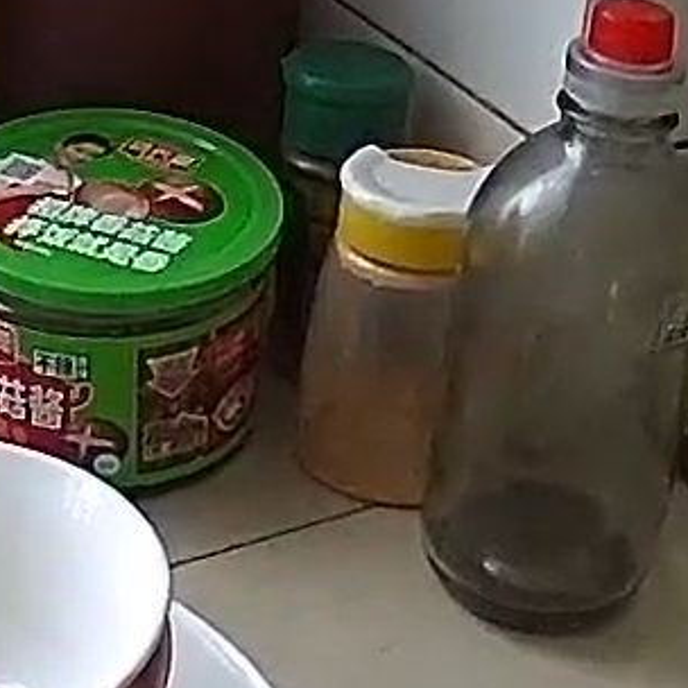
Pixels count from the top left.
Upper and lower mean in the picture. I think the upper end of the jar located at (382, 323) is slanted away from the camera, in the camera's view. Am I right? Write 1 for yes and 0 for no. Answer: 0
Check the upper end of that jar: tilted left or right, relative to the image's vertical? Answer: Right.
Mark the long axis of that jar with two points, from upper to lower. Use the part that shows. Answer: (407, 146) and (356, 500)
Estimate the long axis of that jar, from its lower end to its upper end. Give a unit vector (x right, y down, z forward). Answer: x=0.12, y=-0.89, z=-0.45
